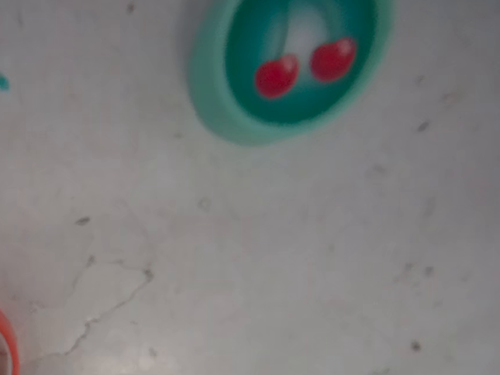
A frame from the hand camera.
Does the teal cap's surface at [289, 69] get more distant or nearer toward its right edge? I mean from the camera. more distant
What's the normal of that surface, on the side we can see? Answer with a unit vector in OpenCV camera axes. [0.52, 0.00, -0.85]
